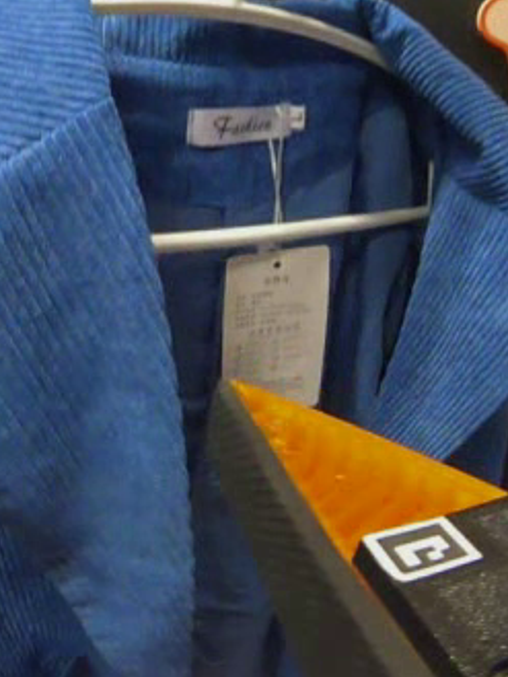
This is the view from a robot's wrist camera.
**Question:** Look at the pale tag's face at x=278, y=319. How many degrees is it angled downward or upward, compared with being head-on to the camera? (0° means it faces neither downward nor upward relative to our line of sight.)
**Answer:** Down by 25 deg.

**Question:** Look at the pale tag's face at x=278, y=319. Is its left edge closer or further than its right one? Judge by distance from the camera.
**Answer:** Closer.

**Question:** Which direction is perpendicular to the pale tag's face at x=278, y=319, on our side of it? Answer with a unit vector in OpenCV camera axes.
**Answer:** [0.28, 0.43, -0.85]

